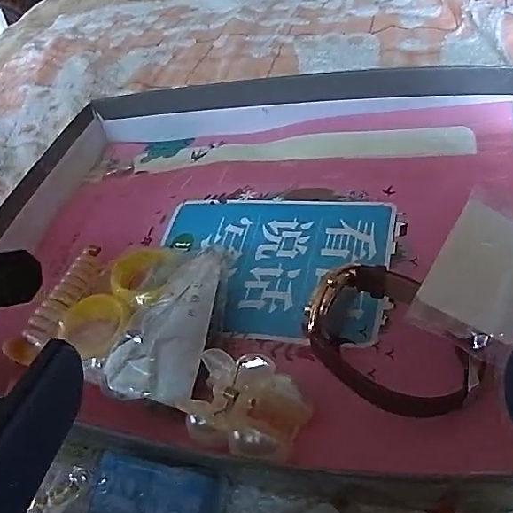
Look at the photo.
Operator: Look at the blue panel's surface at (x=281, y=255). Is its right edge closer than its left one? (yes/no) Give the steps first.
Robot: Normal (right, down, forward): x=-0.27, y=-0.65, z=-0.71
Result: yes
